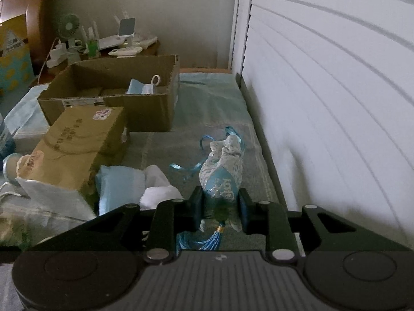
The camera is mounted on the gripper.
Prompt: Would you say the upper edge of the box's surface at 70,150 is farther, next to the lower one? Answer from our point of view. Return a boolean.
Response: True

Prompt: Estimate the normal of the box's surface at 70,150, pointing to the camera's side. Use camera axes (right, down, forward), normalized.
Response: (0.07, -0.69, -0.72)

